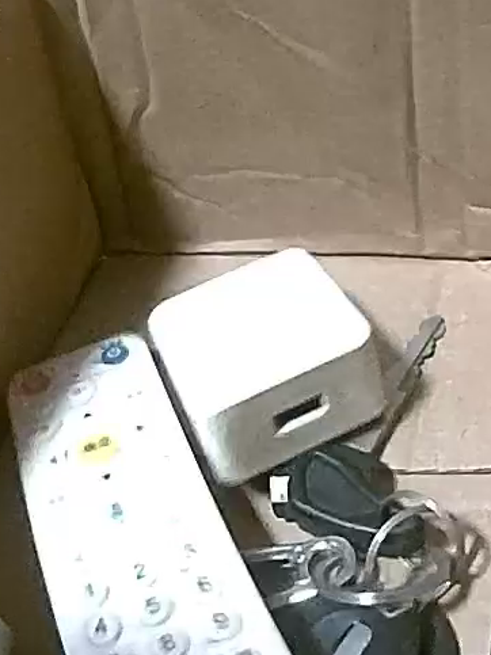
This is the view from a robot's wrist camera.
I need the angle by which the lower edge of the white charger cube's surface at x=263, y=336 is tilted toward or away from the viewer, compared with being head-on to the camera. 46 deg toward
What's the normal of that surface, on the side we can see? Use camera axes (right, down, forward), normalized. [-0.26, -0.70, -0.66]
